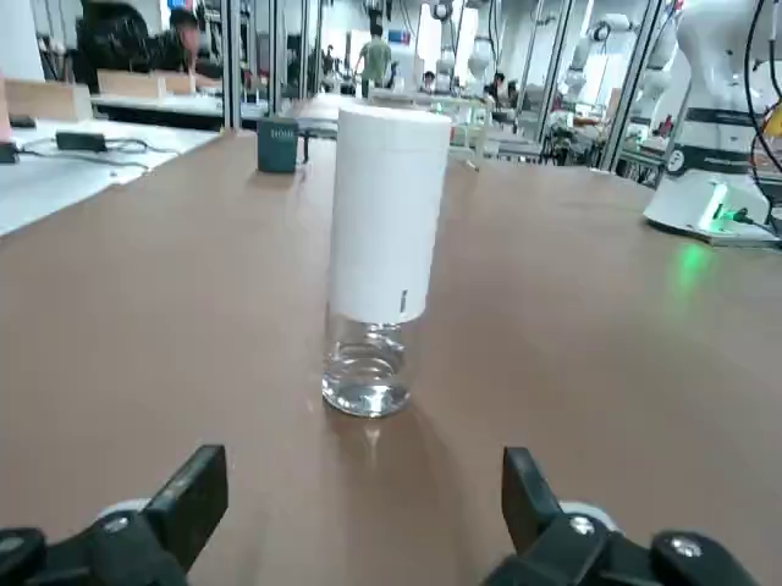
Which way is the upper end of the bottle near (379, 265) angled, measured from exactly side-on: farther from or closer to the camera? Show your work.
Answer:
Ends: upper (398, 108); lower (361, 416)
Axis, lower to upper (right, down, forward): x=0.12, y=-0.90, z=-0.42
Result: Closer to the camera.
